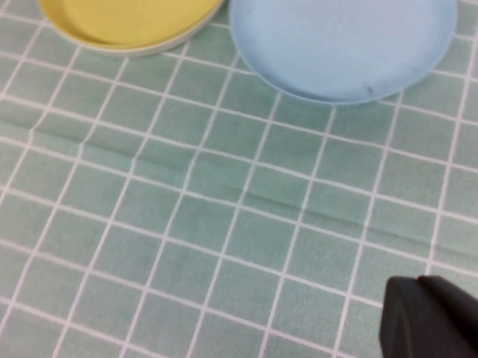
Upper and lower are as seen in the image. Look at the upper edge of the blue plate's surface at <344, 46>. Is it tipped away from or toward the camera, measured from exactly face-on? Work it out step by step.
Normal (right, down, forward): x=-0.06, y=-0.34, z=-0.94
Result: Away.

